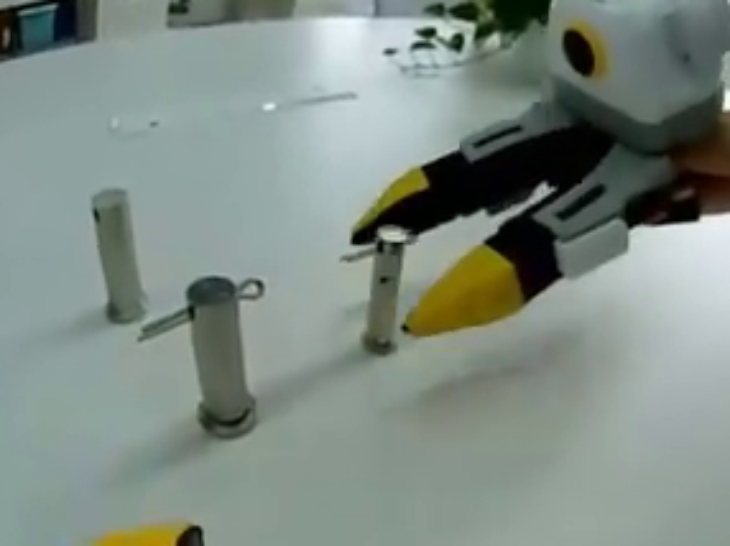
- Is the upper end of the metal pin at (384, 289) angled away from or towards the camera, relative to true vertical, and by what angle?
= Towards the camera by 1°
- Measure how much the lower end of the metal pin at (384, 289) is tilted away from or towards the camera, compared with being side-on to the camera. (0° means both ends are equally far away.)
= Away from the camera by 37°
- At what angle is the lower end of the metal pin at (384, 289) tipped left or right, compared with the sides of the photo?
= Left by 6°
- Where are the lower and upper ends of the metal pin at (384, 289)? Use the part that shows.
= (378, 353) and (392, 226)
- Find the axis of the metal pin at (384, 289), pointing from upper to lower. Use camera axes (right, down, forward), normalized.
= [-0.07, 0.82, 0.57]
